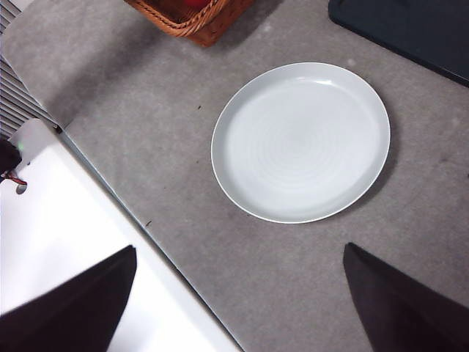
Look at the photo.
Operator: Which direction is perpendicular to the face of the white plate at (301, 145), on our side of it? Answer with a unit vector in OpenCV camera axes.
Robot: [-0.34, -0.33, -0.88]
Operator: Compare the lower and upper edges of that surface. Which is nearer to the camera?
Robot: The lower edge.
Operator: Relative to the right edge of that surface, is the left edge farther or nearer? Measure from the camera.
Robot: Farther.
